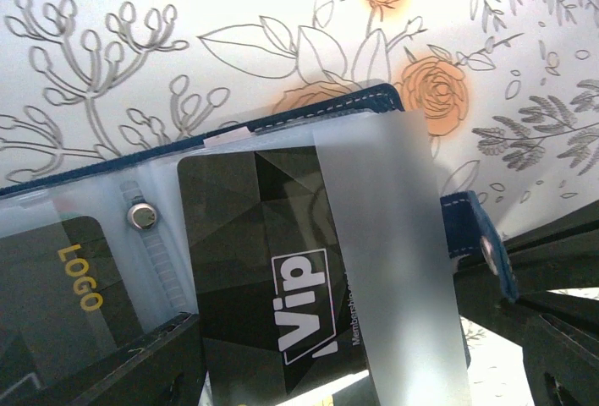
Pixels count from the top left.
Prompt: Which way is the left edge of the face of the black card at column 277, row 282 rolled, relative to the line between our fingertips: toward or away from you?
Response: toward

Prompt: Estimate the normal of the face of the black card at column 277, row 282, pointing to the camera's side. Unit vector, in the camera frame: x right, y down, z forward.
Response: [0.12, 0.07, -0.99]

